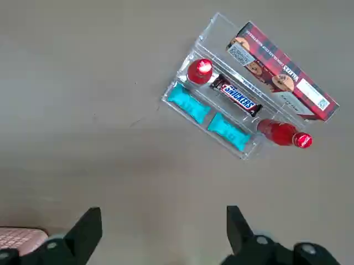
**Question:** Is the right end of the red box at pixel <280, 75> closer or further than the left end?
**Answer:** Further

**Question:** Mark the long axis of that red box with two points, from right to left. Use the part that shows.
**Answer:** <329, 118> and <234, 36>

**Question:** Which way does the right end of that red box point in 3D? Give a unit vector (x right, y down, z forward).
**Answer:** x=0.79, y=0.61, z=0.09

